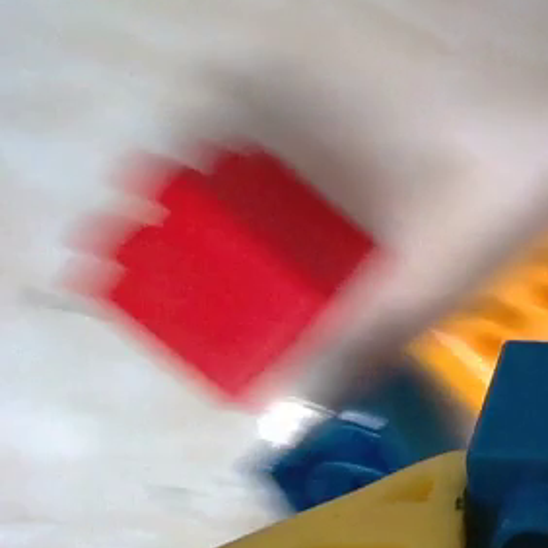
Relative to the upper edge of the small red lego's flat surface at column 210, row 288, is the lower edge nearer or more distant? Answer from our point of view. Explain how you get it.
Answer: Normal (right, down, forward): x=-0.48, y=0.32, z=-0.82
Result: more distant
